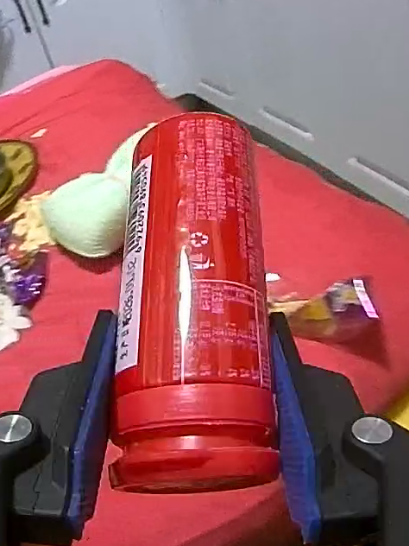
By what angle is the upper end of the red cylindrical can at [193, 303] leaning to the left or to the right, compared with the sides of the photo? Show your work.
Ends: upper [193, 113]; lower [194, 491]
Result: 0 deg.

